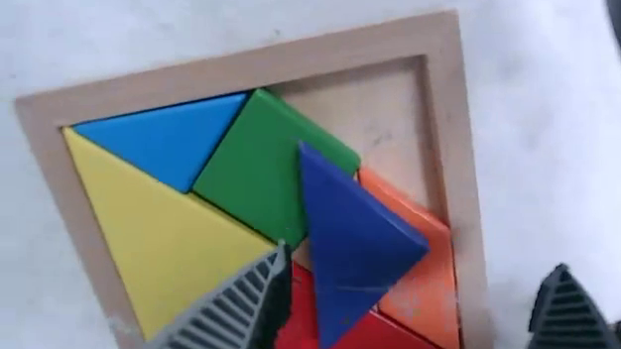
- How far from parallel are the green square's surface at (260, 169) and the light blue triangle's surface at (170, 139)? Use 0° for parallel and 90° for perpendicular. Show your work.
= Normal (right, down, forward): (0.01, 0.28, -0.96)
Other normal: (0.02, 0.27, -0.96)
Result: 0 degrees
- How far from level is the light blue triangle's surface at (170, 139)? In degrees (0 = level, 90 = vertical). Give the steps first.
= Normal (right, down, forward): (0.02, 0.27, -0.96)
Up: (0.01, 0.28, -0.96)
Result: 0 degrees
